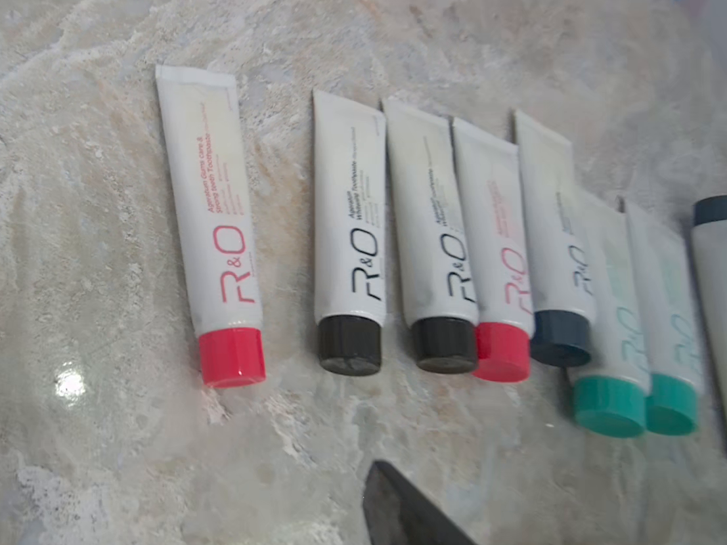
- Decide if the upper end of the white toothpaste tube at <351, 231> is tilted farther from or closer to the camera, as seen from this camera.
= farther
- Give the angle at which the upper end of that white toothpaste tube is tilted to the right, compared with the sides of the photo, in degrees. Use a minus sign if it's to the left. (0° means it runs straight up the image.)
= 0
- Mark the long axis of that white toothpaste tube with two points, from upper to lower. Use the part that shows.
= <351, 88> and <350, 375>
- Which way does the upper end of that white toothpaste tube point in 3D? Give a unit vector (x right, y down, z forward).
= x=0.01, y=-0.86, z=0.50
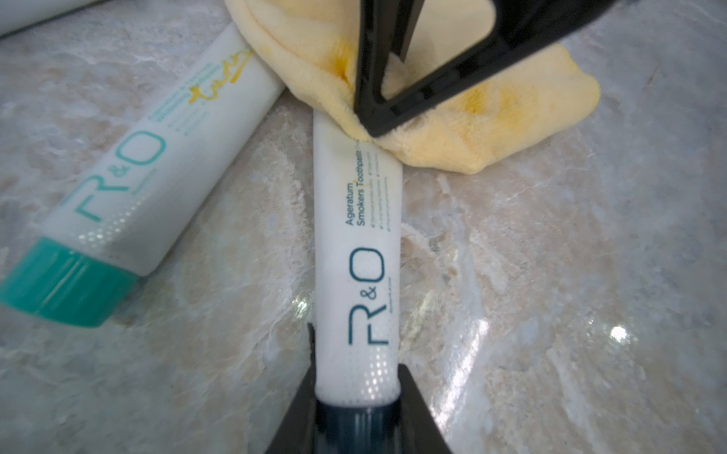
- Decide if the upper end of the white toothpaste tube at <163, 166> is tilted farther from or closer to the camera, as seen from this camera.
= farther
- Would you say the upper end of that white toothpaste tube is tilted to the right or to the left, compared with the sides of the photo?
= right
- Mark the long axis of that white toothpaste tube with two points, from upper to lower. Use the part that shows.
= <254, 47> and <47, 318>
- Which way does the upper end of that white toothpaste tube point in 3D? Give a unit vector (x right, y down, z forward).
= x=0.30, y=-0.86, z=0.42
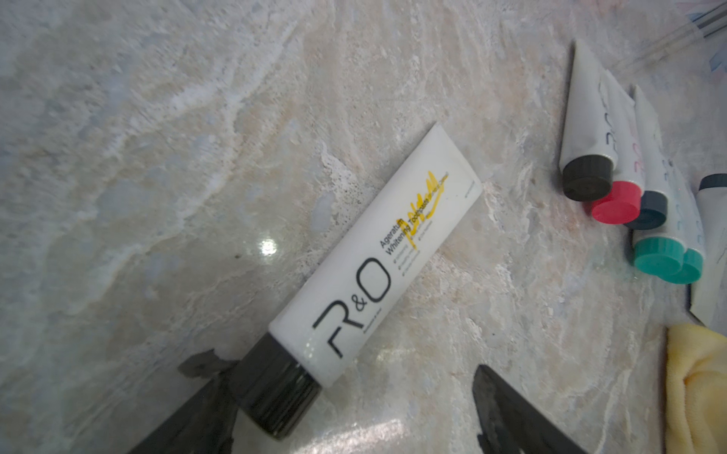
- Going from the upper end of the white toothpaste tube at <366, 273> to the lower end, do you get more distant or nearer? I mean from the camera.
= nearer
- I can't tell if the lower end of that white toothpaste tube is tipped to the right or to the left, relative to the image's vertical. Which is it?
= left
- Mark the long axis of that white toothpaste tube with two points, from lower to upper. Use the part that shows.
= <253, 421> and <465, 145>
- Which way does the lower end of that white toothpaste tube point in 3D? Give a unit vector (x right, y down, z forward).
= x=-0.61, y=0.67, z=-0.41
